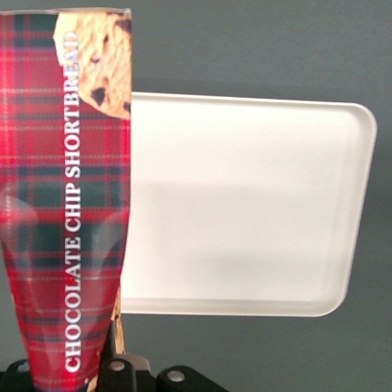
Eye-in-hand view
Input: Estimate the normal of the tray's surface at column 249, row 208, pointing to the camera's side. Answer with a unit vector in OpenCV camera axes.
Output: [0.27, 0.13, -0.95]
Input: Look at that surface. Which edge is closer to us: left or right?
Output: The left edge.
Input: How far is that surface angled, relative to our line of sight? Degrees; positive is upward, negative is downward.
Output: -10
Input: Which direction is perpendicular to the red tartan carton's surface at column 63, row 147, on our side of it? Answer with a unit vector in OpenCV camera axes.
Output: [0.27, -0.04, -0.96]
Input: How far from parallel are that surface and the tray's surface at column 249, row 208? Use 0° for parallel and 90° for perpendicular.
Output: 10 degrees.
